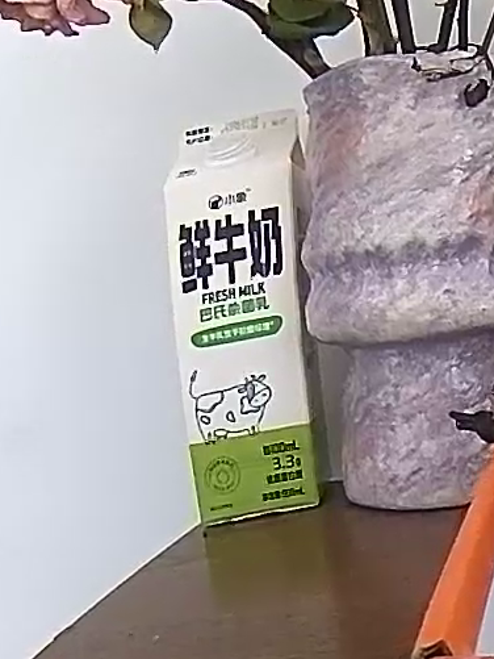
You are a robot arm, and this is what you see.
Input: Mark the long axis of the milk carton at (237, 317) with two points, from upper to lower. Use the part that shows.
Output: (230, 117) and (259, 519)
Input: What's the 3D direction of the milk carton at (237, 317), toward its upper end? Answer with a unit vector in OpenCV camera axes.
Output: (-0.13, -0.99, -0.03)
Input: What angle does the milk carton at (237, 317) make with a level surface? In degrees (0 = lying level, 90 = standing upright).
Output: 88°
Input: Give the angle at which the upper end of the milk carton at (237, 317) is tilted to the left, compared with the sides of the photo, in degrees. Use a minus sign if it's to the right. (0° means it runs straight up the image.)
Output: 4
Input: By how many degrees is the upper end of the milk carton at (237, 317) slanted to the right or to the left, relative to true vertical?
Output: Right by 1°
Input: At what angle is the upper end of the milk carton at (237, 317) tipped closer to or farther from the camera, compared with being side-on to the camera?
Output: Closer by 1°
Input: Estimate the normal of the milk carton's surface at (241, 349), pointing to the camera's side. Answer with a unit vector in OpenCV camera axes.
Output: (-0.21, 0.06, -0.98)
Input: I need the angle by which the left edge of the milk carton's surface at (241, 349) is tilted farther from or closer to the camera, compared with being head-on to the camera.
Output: Farther by 12°
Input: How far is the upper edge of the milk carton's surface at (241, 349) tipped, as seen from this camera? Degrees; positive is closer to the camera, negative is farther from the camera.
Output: 5
